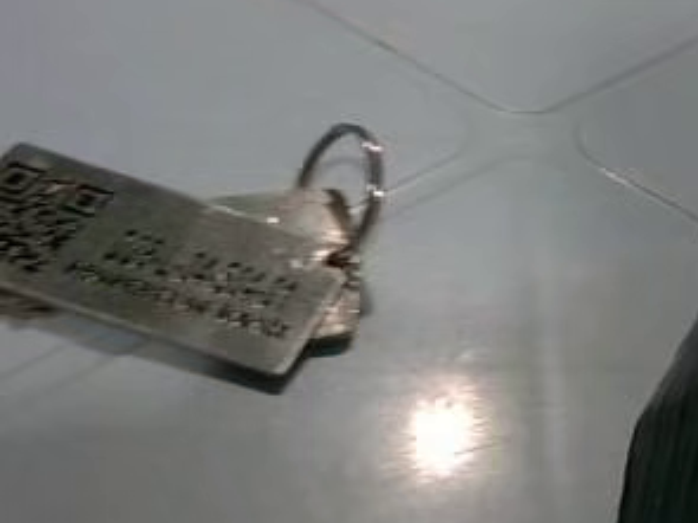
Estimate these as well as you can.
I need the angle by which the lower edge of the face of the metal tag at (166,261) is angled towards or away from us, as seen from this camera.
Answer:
Towards us by 38 degrees.
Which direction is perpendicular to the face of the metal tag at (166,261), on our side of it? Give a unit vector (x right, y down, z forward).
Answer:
(-0.01, -0.61, -0.79)
